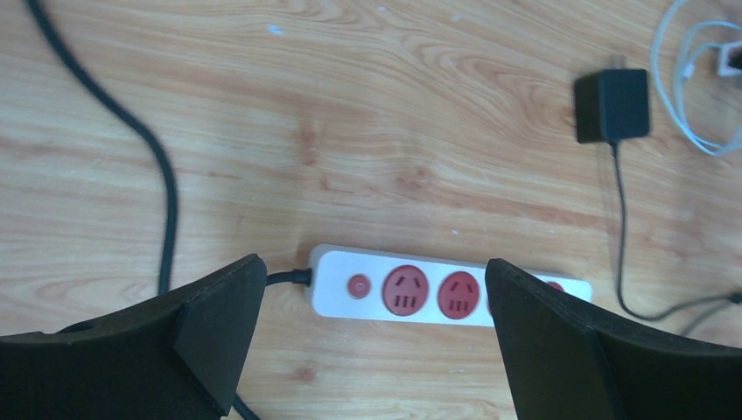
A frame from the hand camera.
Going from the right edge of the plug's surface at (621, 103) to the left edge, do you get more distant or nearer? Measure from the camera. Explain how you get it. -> Normal (right, down, forward): [0.31, 0.05, -0.95]
Result: Nearer
